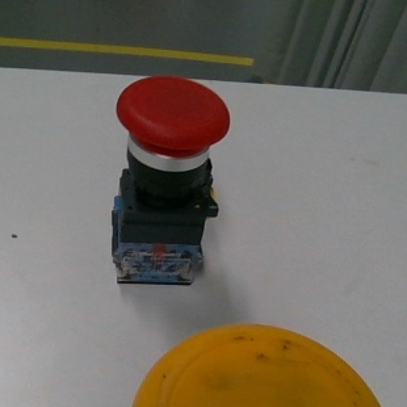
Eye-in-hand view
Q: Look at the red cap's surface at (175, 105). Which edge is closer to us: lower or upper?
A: lower
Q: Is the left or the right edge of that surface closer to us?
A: left
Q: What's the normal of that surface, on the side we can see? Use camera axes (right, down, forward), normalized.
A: x=0.21, y=-0.70, z=-0.68
